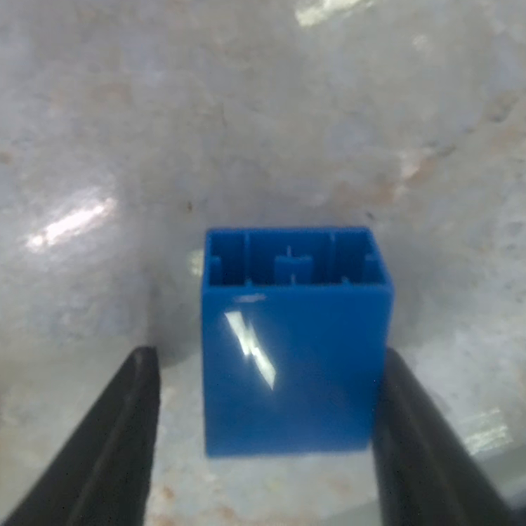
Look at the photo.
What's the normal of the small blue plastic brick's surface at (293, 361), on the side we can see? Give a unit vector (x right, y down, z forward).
x=0.04, y=0.56, z=-0.83
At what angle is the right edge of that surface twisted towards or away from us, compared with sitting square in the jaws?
away by 2°
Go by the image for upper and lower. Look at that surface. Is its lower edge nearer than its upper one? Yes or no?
no
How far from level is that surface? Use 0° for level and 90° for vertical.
6°
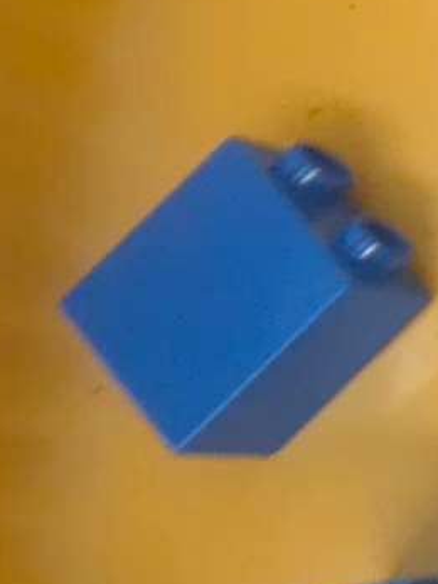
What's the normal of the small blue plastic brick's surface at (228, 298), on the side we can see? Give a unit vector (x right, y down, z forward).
x=-0.72, y=-0.12, z=-0.68
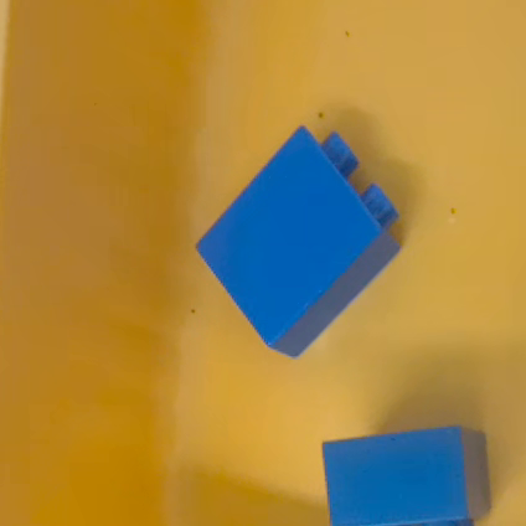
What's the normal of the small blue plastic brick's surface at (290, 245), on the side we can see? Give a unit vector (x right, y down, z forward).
x=-0.42, y=-0.23, z=-0.88
